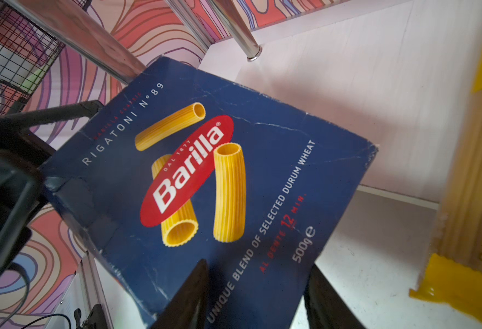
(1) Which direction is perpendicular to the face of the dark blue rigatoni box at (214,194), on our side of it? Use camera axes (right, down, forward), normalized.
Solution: x=-0.18, y=-0.47, z=-0.86
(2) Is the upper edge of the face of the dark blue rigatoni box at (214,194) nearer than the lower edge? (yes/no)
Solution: No
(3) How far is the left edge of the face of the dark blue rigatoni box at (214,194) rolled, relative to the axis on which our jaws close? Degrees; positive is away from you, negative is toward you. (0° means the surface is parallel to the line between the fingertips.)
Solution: 8
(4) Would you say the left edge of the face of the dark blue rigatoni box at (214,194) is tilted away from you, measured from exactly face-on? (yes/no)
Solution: Yes
